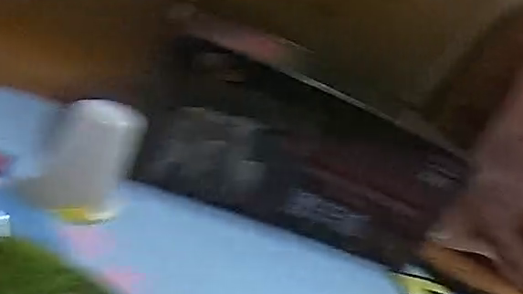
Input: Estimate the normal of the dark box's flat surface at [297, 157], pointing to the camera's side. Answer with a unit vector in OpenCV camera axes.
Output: x=0.19, y=0.31, z=-0.93
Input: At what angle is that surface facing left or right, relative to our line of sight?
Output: 14° right
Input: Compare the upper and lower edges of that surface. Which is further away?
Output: The lower edge
